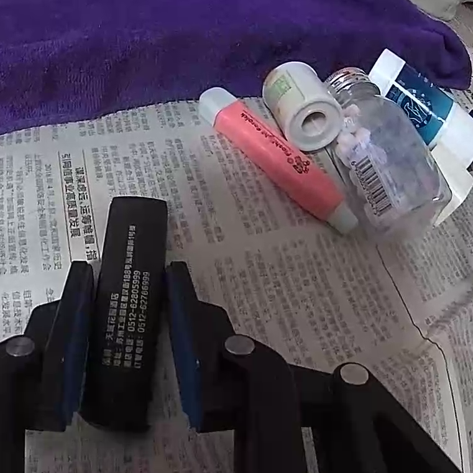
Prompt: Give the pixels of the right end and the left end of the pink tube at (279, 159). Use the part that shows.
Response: (352, 229) and (202, 93)

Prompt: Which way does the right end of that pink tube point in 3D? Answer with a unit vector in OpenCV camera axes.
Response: x=0.70, y=0.71, z=-0.13

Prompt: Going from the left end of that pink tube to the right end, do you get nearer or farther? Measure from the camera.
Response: Nearer

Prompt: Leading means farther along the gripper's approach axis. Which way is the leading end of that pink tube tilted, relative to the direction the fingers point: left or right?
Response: Left

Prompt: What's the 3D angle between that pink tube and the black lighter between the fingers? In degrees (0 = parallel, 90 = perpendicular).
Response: 44°

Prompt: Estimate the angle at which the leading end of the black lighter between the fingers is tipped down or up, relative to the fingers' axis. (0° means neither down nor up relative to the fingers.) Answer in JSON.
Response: {"direction": "up", "degrees": 40}

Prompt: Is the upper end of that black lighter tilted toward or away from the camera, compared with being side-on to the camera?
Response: Away

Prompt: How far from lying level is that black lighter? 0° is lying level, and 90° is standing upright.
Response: 1°

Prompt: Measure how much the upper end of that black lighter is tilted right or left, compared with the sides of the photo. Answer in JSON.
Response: {"direction": "right", "degrees": 6}

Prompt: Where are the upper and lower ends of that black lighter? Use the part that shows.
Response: (140, 196) and (114, 430)

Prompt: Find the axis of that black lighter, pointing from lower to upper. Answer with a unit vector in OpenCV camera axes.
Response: x=-0.04, y=-0.90, z=0.44

